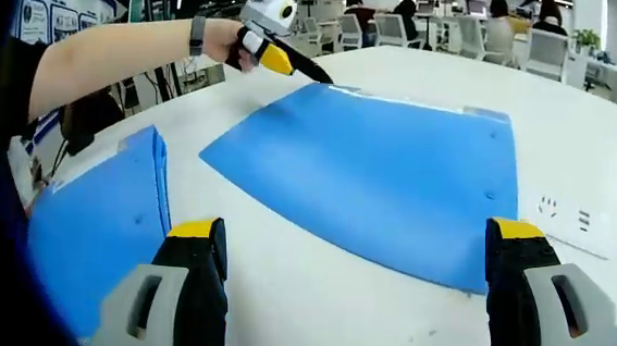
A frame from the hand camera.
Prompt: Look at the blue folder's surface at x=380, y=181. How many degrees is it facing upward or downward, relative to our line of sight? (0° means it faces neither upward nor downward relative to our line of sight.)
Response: upward by 45 deg

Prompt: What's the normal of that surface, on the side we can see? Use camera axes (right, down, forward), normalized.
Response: x=-0.20, y=-0.74, z=-0.65

